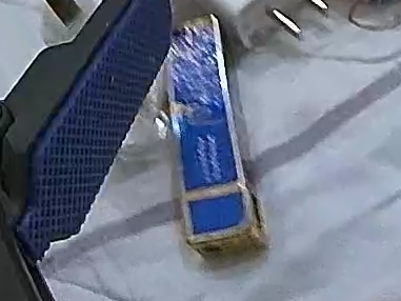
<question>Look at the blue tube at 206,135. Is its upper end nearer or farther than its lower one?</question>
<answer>Farther.</answer>
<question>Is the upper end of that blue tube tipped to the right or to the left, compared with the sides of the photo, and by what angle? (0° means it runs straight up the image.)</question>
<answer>Left by 8°.</answer>
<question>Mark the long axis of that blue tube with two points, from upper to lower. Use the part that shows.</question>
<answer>191,17 and 226,252</answer>
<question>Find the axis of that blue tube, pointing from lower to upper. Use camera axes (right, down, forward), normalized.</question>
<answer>[-0.09, -0.88, 0.46]</answer>
